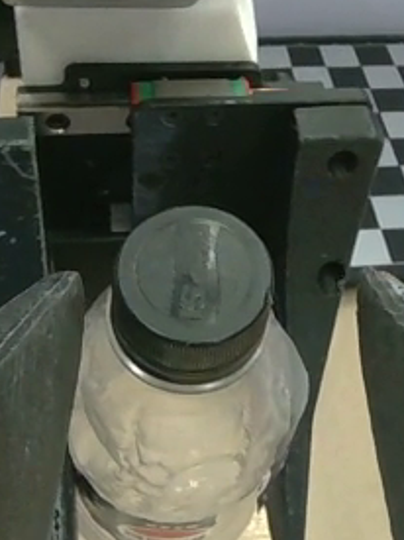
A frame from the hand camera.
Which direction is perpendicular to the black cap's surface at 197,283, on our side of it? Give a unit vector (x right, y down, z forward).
x=0.06, y=-0.51, z=-0.86
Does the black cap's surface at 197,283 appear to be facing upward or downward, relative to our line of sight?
upward
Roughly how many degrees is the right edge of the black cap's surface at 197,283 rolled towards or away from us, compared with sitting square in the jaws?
away from us by 5 degrees
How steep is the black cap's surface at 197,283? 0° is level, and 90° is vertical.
6 degrees
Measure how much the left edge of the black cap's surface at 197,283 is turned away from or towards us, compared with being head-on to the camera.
towards us by 4 degrees
